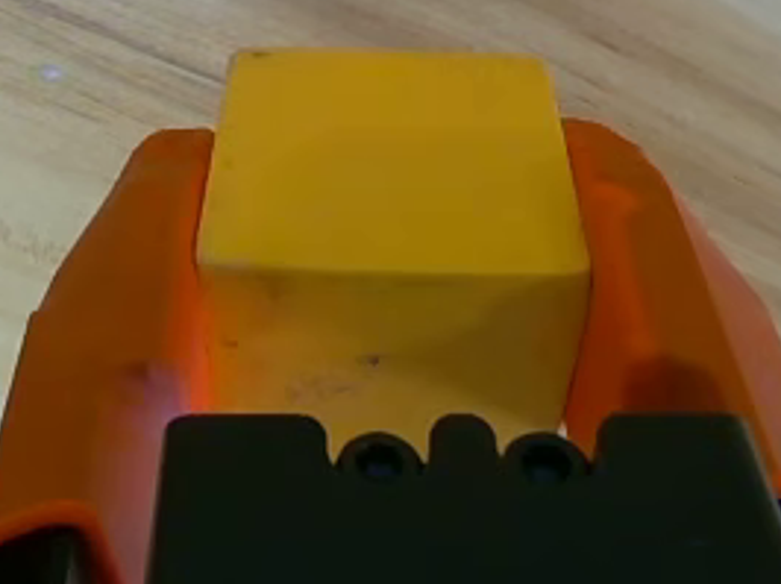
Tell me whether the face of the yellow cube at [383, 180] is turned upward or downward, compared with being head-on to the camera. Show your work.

Normal (right, down, forward): [0.01, -0.61, -0.79]
Result: Up

